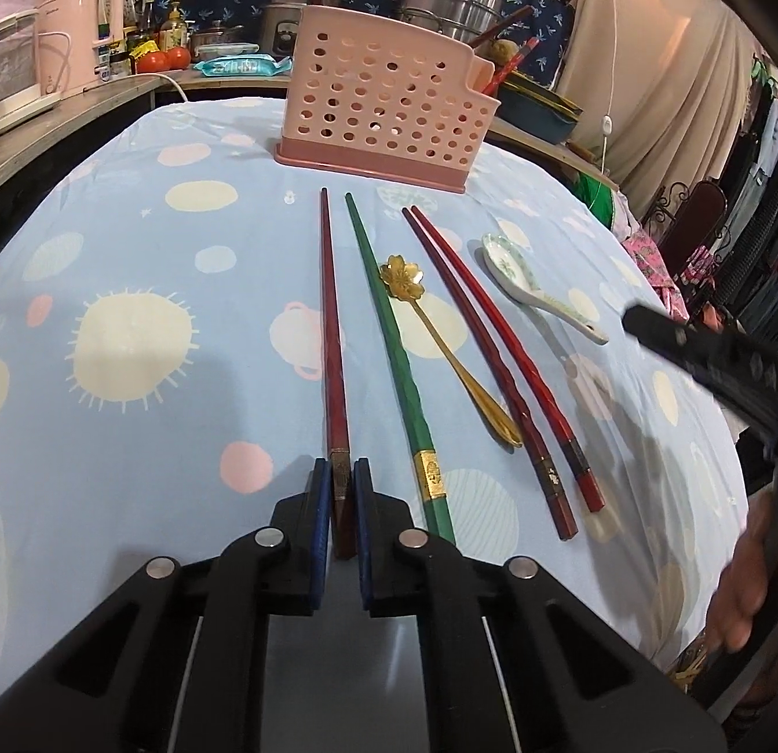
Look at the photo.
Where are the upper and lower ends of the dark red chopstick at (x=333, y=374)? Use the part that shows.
(x=323, y=187) and (x=345, y=559)
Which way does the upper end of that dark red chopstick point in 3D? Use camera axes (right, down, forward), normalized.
(-0.14, -0.82, 0.55)
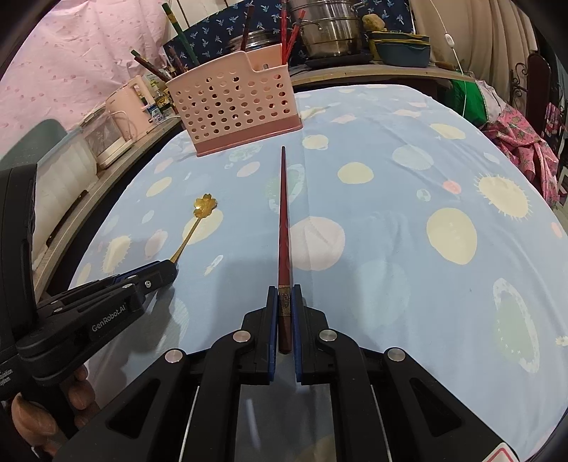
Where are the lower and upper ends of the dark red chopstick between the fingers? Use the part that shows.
(x=286, y=354) and (x=283, y=146)
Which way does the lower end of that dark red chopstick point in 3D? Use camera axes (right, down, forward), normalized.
(0.01, 0.68, -0.73)
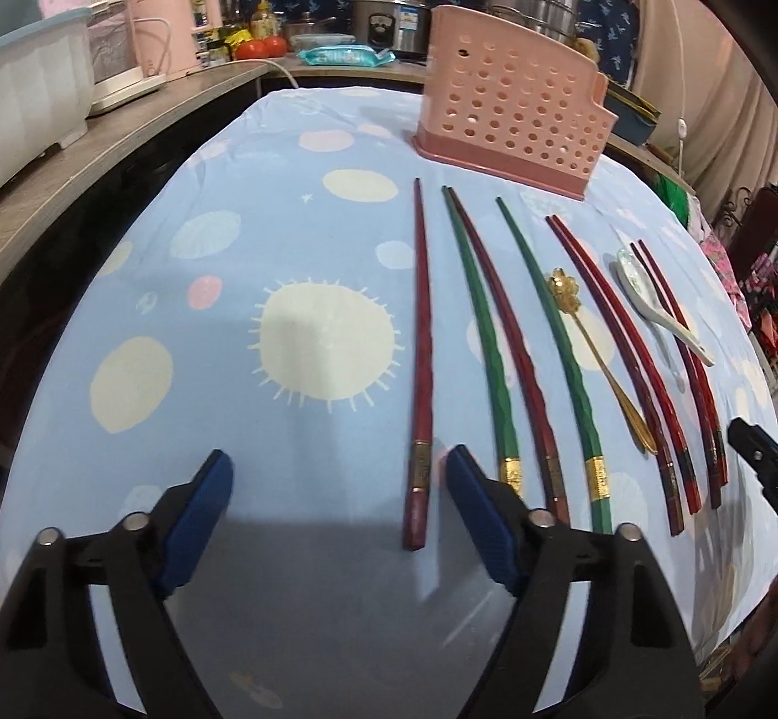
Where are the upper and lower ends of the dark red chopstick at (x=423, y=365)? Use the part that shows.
(x=416, y=178) and (x=412, y=550)
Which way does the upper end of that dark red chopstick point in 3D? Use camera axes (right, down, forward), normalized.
(0.06, -0.84, 0.54)
